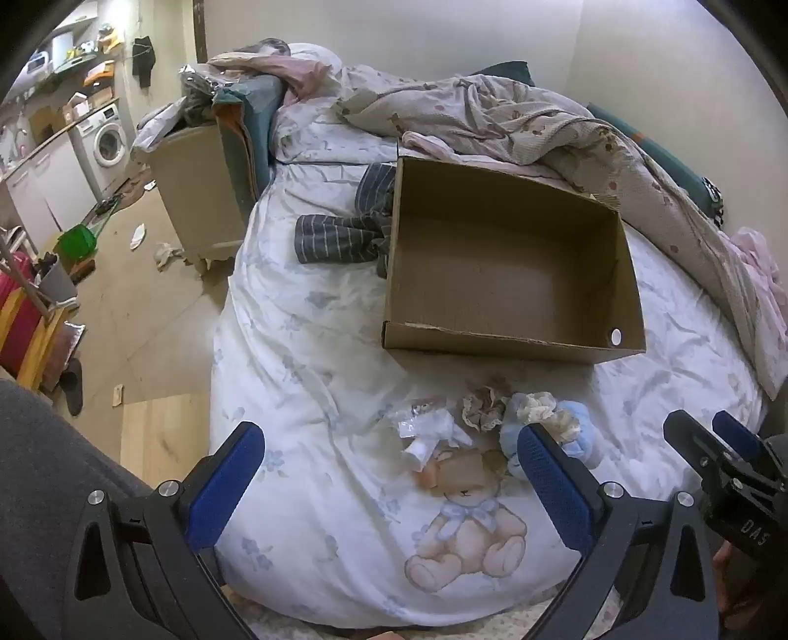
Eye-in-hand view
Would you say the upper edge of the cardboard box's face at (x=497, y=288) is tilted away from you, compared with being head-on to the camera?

yes

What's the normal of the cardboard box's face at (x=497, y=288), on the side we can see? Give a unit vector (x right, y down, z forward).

[0.05, -0.31, -0.95]

